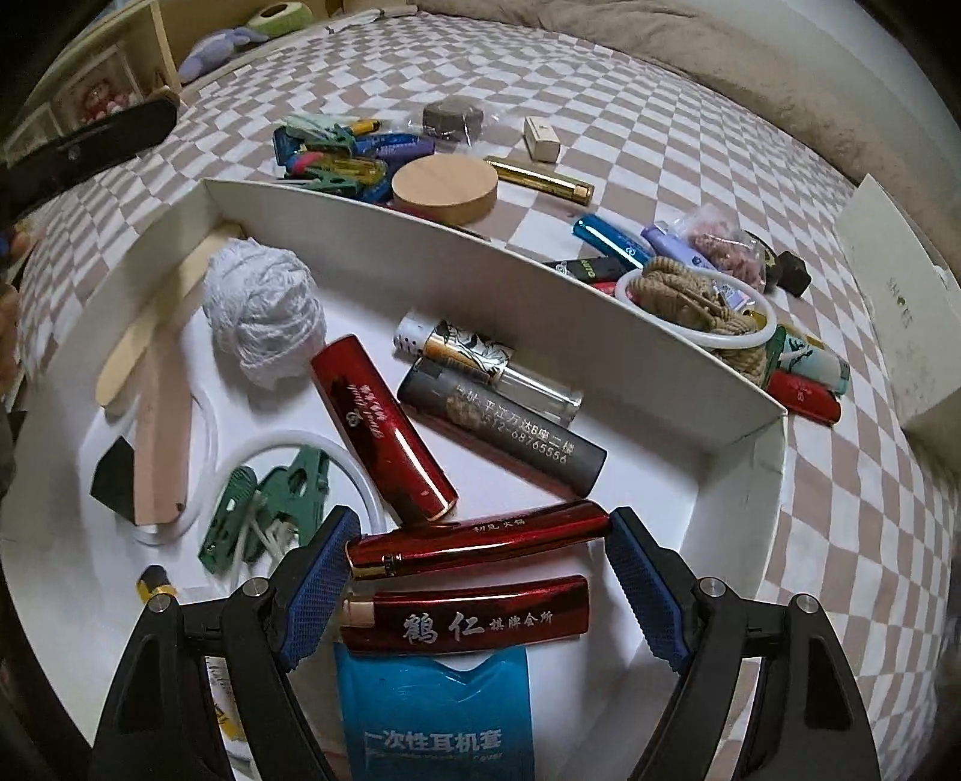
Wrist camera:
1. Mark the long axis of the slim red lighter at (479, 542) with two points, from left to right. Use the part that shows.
(348, 559) and (608, 514)
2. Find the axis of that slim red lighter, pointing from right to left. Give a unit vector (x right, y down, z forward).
[-0.98, 0.12, -0.17]
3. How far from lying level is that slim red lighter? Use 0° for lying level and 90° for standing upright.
2°.
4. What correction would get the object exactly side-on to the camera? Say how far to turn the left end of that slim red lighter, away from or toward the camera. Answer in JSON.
{"turn": "away", "degrees": 7}
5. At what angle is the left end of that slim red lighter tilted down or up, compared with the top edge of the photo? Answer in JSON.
{"direction": "down", "degrees": 10}
